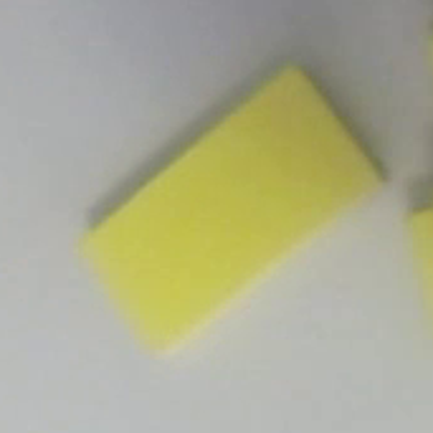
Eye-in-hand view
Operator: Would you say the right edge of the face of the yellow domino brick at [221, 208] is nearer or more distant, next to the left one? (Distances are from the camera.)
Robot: nearer
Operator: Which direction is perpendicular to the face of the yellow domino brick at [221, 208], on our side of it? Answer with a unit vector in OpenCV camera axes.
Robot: (-0.32, -0.02, -0.95)
